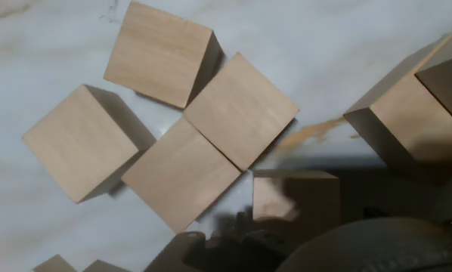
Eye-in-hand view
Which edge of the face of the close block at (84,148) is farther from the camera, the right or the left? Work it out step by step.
Normal (right, down, forward): (-0.08, 0.00, -1.00)
Result: left

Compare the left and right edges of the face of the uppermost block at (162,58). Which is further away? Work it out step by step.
Normal (right, down, forward): (-0.07, 0.05, -1.00)
Result: left

